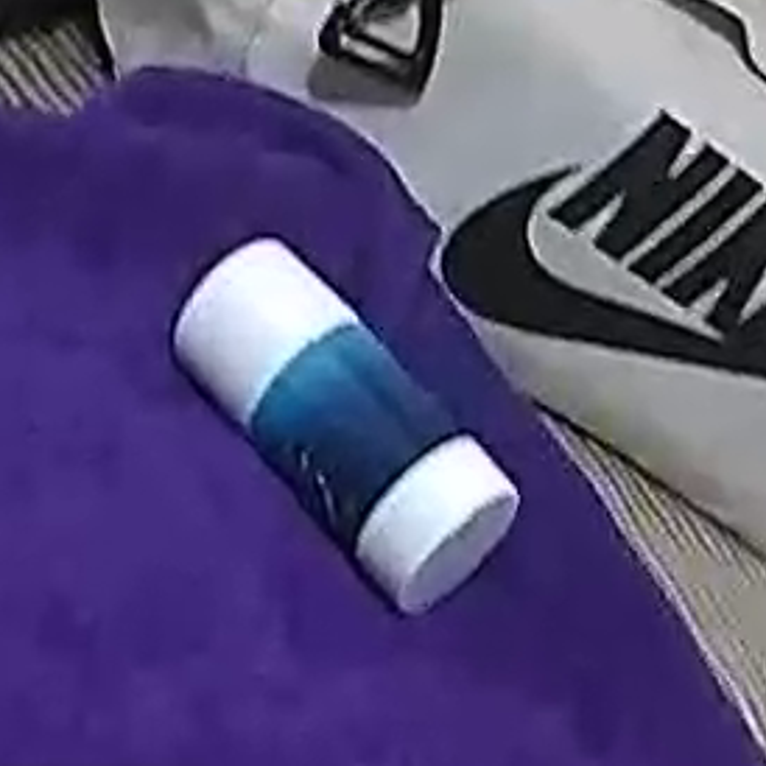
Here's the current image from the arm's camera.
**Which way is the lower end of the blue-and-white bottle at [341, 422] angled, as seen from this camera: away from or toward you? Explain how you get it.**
Ends: lower [474, 574]; upper [201, 276]
Axis, upper to lower (right, down, forward): x=0.67, y=0.67, z=-0.33
Result: toward

